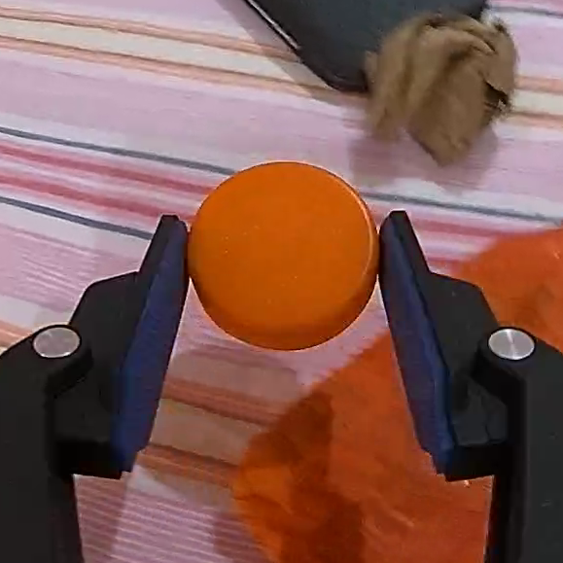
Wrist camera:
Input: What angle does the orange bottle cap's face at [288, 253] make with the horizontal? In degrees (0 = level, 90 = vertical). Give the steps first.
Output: Normal (right, down, forward): (-0.01, -0.19, -0.98)
Up: (-0.02, -0.46, -0.89)
Result: 17°
